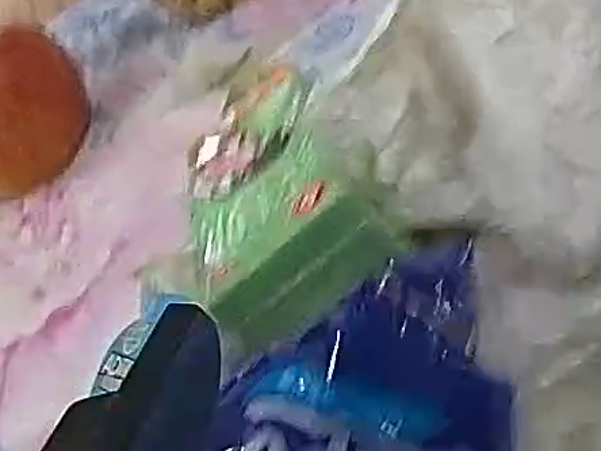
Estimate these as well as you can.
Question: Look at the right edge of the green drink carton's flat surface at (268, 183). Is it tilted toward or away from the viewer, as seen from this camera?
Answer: toward the viewer

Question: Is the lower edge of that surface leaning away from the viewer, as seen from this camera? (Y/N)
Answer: N

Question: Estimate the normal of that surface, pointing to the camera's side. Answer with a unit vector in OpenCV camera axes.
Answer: (-0.65, -0.57, -0.51)

